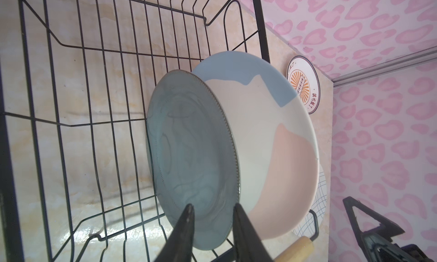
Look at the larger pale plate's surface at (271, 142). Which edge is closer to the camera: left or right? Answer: The right edge.
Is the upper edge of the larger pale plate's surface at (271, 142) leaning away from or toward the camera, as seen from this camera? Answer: Toward the camera.
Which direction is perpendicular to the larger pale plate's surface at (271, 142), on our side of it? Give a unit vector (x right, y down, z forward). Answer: x=-0.70, y=0.17, z=-0.70
